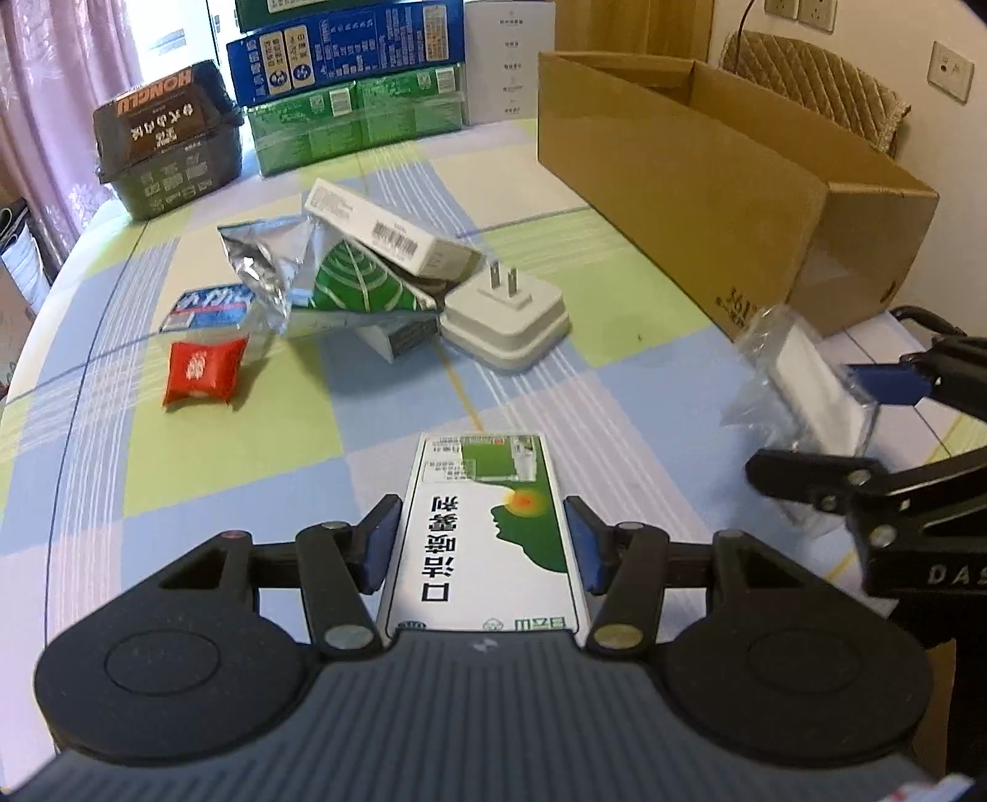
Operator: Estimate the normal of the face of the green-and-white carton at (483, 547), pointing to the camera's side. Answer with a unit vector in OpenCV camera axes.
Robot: [0.00, -0.86, -0.52]
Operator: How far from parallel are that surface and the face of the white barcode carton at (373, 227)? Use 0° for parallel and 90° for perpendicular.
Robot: 65 degrees
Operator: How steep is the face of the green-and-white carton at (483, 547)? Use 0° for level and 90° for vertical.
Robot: 21 degrees
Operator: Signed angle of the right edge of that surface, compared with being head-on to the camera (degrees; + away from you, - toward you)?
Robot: -1
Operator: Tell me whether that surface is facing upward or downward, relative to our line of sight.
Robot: up
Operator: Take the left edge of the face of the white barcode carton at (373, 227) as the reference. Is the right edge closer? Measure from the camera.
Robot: yes
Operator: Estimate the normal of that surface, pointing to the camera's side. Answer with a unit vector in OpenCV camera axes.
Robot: [-0.38, 0.06, -0.92]
